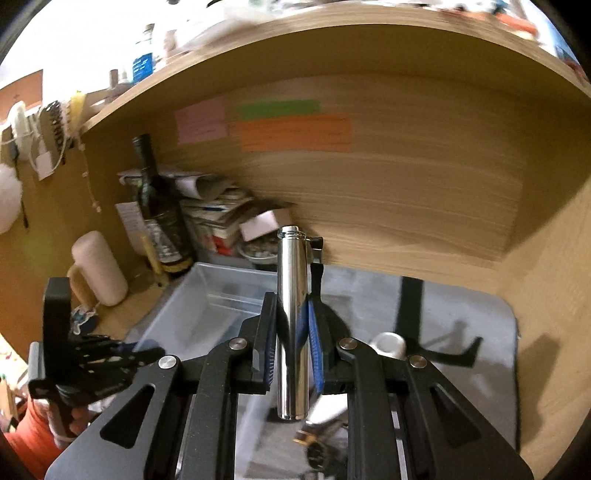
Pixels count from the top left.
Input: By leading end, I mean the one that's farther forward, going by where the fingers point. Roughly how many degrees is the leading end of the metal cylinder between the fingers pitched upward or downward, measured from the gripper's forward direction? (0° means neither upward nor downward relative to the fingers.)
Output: 51° upward
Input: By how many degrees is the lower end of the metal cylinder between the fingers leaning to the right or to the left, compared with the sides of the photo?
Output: 1° to the right
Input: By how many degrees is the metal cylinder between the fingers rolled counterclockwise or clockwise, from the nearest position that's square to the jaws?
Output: 1° counterclockwise
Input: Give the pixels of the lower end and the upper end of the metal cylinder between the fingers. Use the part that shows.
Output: <293, 420> and <291, 226>
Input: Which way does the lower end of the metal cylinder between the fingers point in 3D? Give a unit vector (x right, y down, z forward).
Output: x=0.02, y=0.90, z=-0.43
